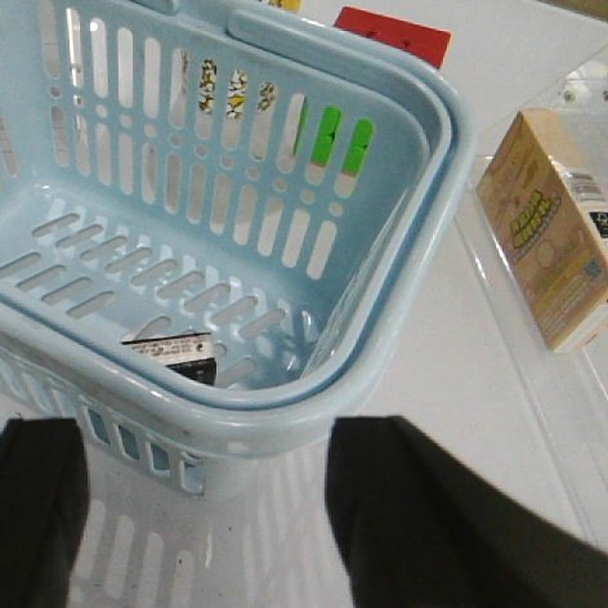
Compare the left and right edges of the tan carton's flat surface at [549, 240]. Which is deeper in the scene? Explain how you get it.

Normal (right, down, forward): x=-0.97, y=0.03, z=-0.25
Result: Left.

